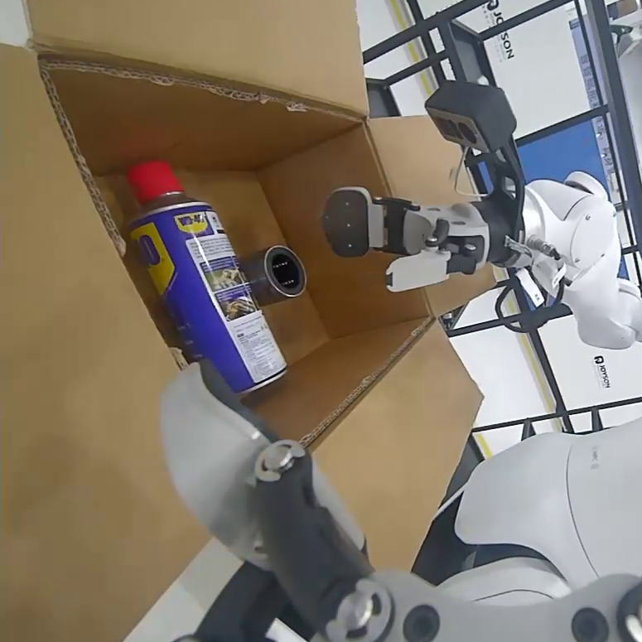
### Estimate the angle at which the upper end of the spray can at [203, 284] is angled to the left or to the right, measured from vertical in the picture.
28 deg left

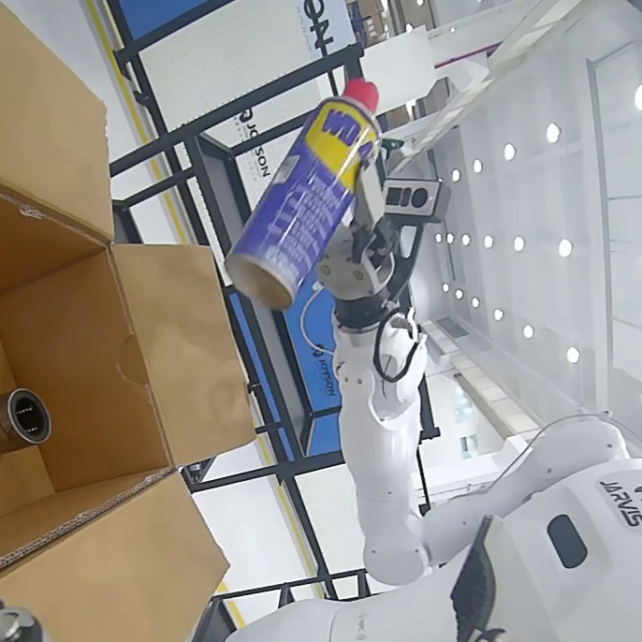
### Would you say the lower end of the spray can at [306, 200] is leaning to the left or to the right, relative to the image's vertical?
Left

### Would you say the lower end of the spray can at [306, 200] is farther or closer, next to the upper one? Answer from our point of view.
Closer

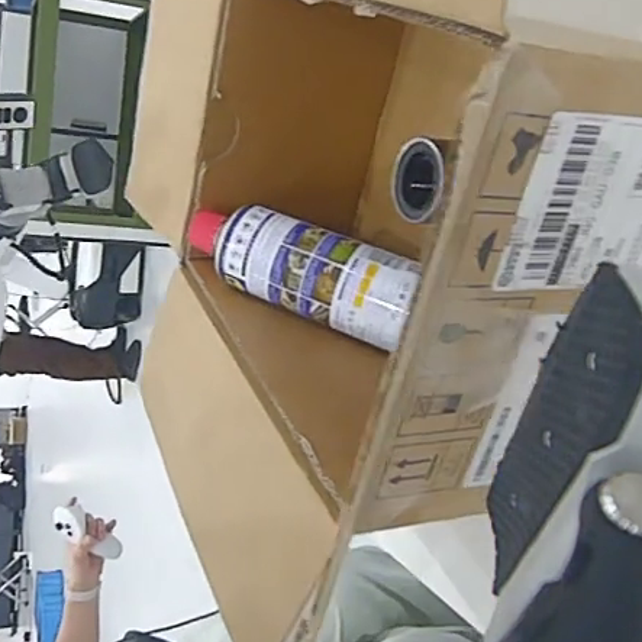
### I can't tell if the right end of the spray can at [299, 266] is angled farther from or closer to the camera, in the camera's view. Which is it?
Closer

